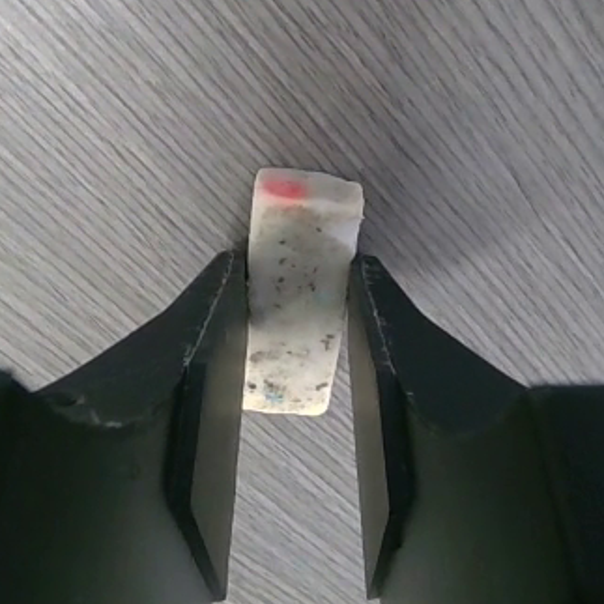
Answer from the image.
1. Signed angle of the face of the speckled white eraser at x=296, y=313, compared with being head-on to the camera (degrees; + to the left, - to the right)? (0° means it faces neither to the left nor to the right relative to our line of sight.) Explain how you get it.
Normal (right, down, forward): x=0.01, y=0.60, z=-0.80
Result: 0
